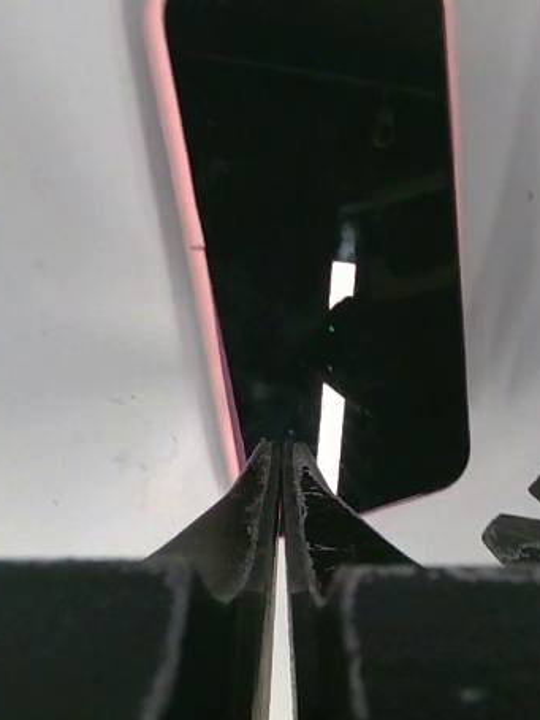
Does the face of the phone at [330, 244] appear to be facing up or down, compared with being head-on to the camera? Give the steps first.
Normal (right, down, forward): (0.26, 0.30, -0.92)
Result: Down.

